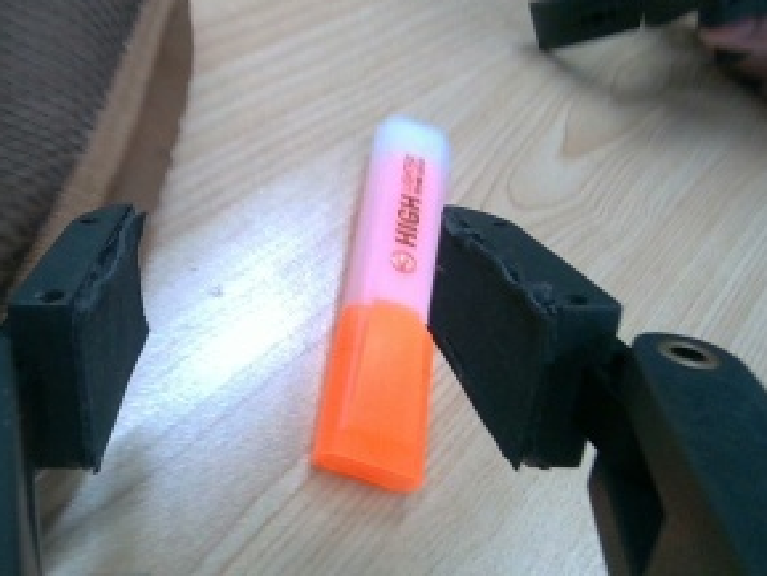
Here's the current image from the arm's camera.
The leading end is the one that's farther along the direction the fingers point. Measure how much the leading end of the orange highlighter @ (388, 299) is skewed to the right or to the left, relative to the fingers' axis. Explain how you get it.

Ends: upper (414, 118); lower (360, 483)
Axis, lower to upper (right, down, forward): (0.12, -0.79, 0.61)
Fingers: (-0.21, -0.35, 0.91)
Result: right by 18°

